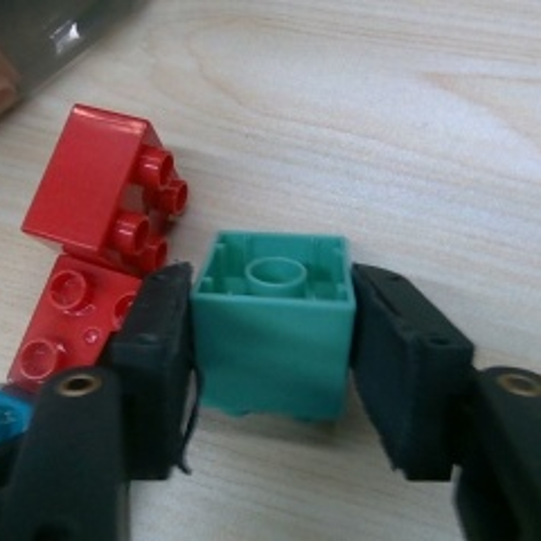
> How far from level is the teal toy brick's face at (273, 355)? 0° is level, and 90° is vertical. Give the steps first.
Normal (right, down, forward): (-0.05, 0.38, -0.92)
Up: (-0.04, -0.24, -0.97)
Result: 36 degrees
